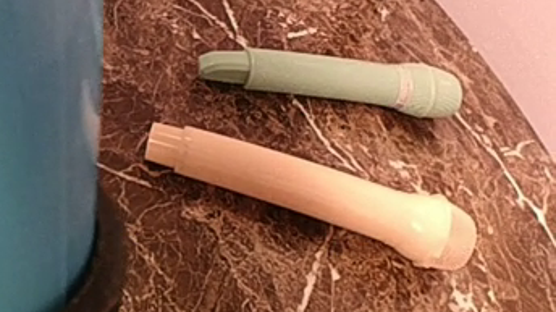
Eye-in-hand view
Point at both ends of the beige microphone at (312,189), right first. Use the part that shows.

(474,245) and (147,141)

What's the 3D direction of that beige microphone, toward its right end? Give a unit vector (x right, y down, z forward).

x=0.95, y=0.27, z=0.15

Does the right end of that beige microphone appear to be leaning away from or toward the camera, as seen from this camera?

Away

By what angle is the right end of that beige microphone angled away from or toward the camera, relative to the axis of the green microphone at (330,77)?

Toward by 11°

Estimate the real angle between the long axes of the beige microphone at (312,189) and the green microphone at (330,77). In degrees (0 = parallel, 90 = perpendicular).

17°

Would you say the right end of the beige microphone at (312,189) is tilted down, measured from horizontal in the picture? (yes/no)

Yes

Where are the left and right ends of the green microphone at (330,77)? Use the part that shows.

(199,66) and (461,96)

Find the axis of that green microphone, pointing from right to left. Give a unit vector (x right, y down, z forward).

x=-0.94, y=-0.05, z=-0.35

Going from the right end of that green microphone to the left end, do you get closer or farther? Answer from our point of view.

Closer

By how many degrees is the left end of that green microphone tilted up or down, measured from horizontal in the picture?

Up by 7°

